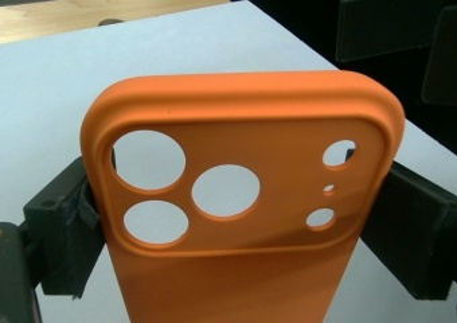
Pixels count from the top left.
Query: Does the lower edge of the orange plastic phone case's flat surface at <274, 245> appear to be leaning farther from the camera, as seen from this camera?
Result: Yes
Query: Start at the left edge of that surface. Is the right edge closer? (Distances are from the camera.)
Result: No
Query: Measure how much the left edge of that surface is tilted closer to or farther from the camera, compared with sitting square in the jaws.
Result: Closer to the camera by 3°
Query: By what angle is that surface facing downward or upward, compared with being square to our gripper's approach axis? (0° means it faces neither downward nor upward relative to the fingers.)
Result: Downward by 12°
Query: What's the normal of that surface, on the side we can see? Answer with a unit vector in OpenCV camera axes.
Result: (0.13, 0.49, -0.86)
